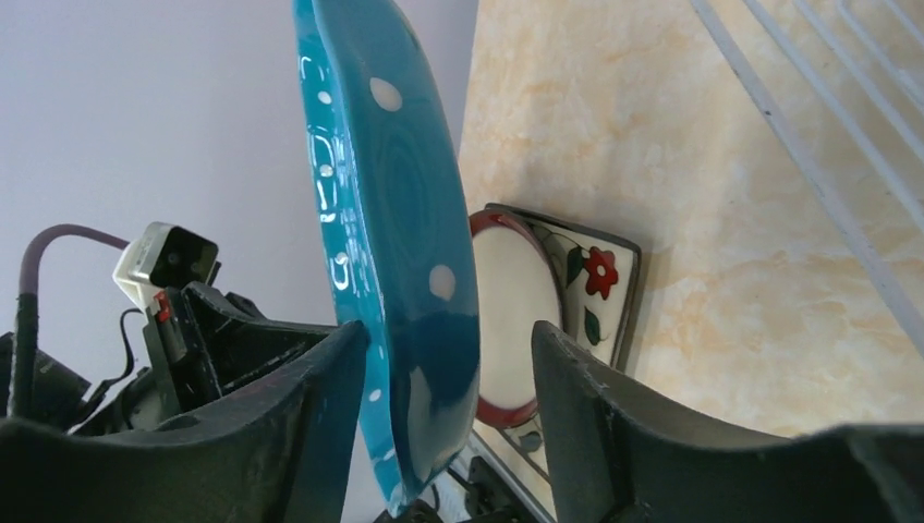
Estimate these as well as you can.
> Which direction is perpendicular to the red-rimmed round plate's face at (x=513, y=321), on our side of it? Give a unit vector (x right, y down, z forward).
[-0.84, -0.01, -0.54]
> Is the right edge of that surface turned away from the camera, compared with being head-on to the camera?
No
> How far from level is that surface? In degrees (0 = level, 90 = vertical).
5 degrees
